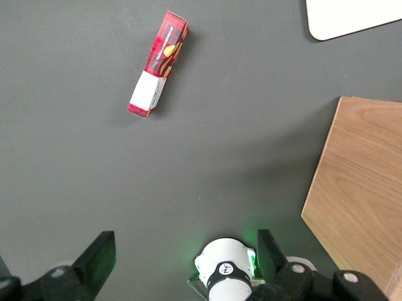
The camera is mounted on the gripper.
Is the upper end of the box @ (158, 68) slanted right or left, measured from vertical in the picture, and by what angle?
right by 22°
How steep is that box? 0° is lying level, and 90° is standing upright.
1°
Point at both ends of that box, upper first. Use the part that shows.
(179, 16) and (139, 115)
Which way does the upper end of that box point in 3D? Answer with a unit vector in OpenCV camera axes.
[0.43, -0.87, -0.24]
